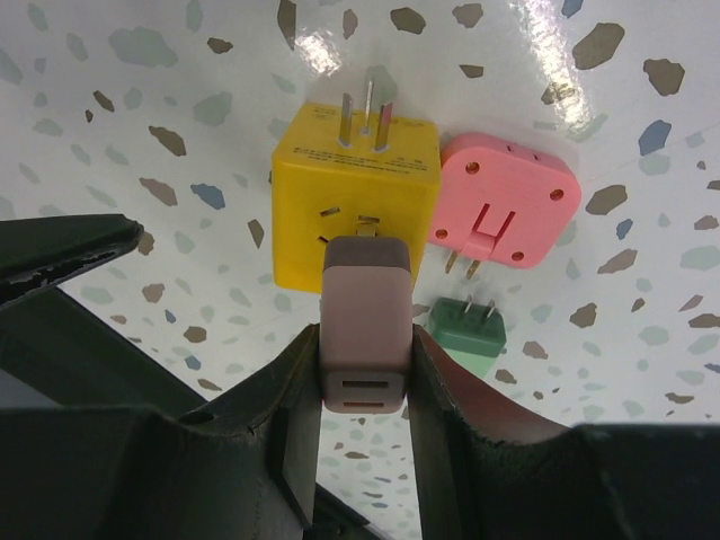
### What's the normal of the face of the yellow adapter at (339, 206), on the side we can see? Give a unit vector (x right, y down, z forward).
x=-0.09, y=0.60, z=-0.79

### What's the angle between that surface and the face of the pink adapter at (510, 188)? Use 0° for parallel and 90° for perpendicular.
1°

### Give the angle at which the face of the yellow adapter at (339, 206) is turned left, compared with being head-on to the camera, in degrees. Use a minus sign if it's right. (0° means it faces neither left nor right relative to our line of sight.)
9

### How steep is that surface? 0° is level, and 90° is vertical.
1°

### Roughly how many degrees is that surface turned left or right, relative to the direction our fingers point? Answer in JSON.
{"direction": "left", "degrees": 4}

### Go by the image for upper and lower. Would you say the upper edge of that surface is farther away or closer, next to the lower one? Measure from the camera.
Closer

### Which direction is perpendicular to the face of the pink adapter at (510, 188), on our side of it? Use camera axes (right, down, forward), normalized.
x=-0.10, y=0.62, z=-0.78

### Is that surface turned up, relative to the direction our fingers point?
Yes

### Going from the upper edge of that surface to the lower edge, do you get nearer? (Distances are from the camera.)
No

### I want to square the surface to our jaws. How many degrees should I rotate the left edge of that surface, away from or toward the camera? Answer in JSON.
{"turn": "toward", "degrees": 5}

